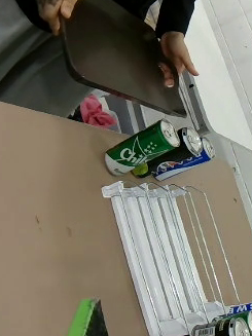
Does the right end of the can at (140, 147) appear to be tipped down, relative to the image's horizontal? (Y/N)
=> N
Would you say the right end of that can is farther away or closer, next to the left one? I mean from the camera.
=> closer
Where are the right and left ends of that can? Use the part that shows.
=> (174, 128) and (107, 167)
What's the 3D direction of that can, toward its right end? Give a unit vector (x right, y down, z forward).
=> x=0.74, y=-0.41, z=-0.54
